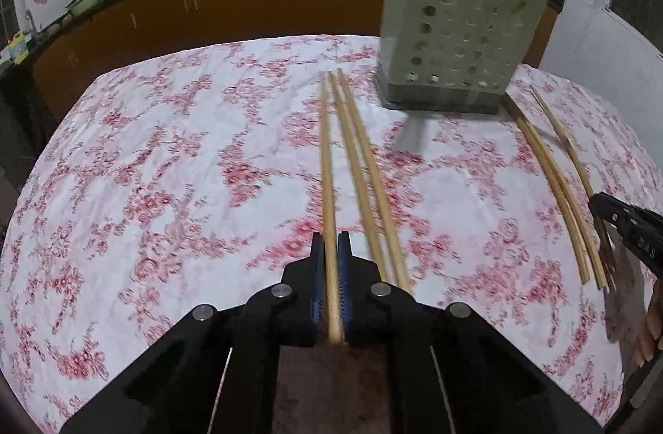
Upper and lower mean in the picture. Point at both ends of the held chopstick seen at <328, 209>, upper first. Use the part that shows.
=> <322, 73> and <335, 344>
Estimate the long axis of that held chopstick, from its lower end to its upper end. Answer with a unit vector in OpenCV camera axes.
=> x=-0.05, y=-0.86, z=0.51
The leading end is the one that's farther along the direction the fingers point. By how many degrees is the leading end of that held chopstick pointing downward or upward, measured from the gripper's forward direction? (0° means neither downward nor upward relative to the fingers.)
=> 35° up.
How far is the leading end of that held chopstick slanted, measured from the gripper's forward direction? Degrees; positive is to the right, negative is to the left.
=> -3
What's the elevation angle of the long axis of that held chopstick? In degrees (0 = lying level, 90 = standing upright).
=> 2°.
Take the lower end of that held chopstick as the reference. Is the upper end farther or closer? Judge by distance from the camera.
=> Farther.
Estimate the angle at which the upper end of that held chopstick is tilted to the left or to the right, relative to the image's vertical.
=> 3° left.
